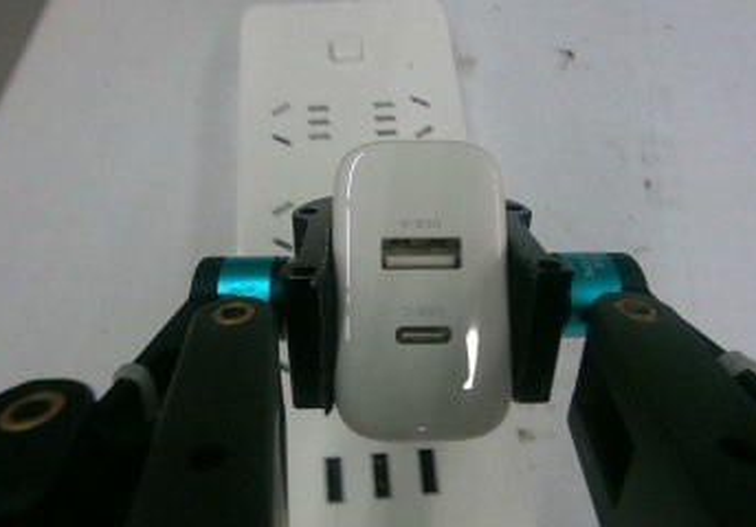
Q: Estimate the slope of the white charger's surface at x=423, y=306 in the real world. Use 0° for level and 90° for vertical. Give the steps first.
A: Normal (right, down, forward): (0.00, -0.06, -1.00)
Up: (0.04, -0.33, -0.94)
Result: 16°
